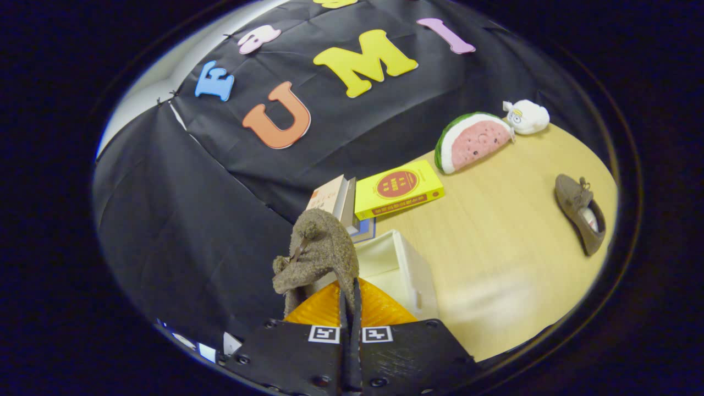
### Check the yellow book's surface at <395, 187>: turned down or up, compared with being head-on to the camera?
Up

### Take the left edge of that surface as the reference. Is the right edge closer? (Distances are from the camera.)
Yes

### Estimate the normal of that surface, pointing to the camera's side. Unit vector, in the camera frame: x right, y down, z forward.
x=-0.46, y=-0.67, z=-0.59

